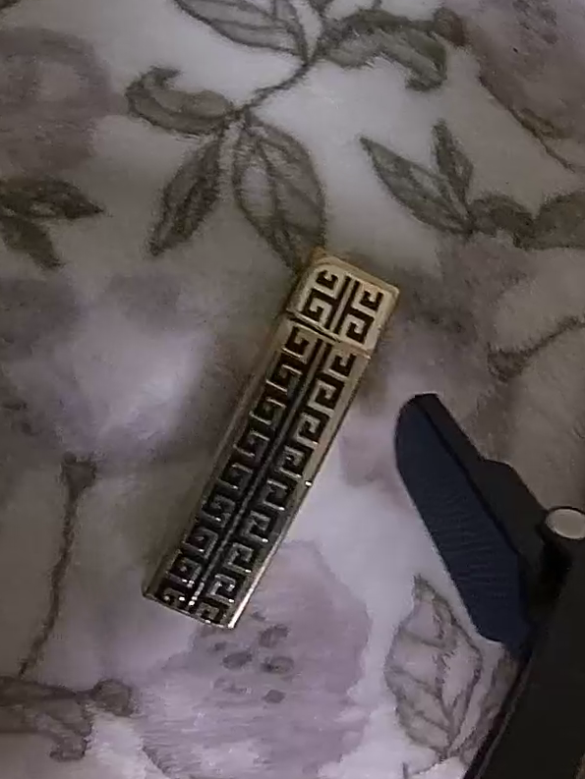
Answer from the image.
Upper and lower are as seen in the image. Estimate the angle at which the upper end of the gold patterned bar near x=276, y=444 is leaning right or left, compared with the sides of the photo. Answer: 26° right.
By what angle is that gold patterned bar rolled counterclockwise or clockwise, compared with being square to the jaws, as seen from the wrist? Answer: 28° clockwise.
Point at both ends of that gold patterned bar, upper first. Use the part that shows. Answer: x=356, y=265 and x=186, y=616
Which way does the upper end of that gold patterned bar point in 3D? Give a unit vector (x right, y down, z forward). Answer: x=0.41, y=-0.91, z=0.05
